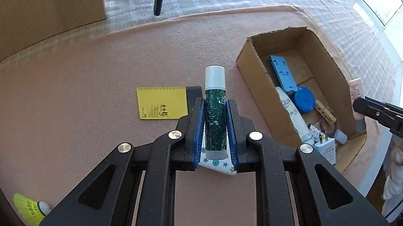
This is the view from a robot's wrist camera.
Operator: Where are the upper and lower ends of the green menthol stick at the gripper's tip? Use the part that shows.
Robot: 214,65 and 216,160
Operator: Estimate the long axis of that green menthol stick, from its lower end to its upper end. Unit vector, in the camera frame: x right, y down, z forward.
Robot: (-0.01, -1.00, 0.10)
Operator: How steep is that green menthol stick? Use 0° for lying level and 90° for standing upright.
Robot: 10°
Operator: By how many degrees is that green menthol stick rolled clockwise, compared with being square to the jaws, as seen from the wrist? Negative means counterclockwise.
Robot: -2
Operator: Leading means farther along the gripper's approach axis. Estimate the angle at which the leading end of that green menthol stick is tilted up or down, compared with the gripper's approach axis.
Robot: 51° up
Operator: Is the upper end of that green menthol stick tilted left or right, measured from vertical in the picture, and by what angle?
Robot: 2° left
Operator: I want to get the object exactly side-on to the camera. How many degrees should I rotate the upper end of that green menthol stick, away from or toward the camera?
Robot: Turn it 6° toward the camera
